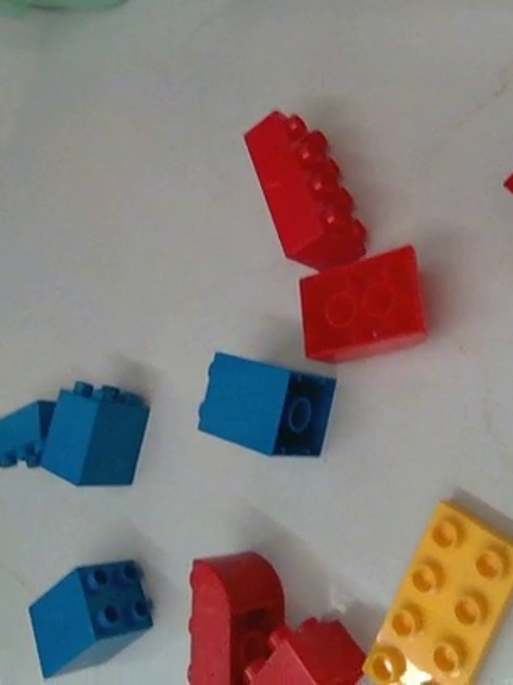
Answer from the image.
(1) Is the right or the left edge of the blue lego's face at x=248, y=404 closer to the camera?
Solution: right
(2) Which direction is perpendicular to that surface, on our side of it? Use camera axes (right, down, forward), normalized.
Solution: (-0.63, -0.15, -0.76)
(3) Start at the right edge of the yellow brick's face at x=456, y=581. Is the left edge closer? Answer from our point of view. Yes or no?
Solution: no
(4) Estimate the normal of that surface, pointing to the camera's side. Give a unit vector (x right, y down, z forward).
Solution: (-0.63, -0.16, -0.76)
